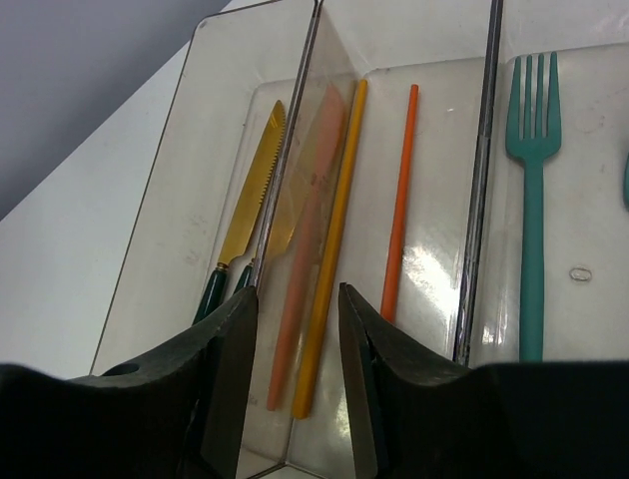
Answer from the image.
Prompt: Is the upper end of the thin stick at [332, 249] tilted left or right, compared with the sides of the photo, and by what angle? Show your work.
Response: Ends: upper [364, 80]; lower [299, 418]
Result: Right by 11 degrees.

